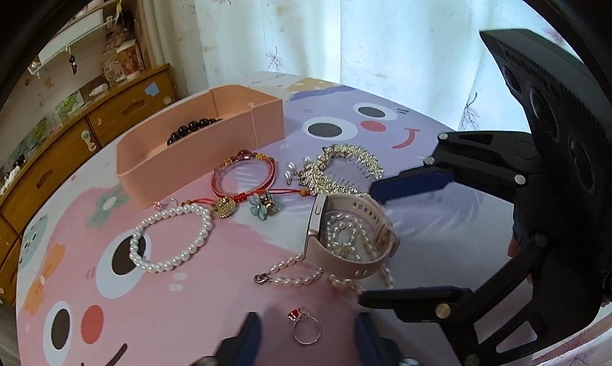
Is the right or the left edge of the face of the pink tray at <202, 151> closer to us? the left edge
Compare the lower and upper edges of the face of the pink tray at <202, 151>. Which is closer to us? the upper edge
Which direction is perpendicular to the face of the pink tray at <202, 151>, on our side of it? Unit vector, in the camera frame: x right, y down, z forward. x=0.61, y=0.51, z=-0.61
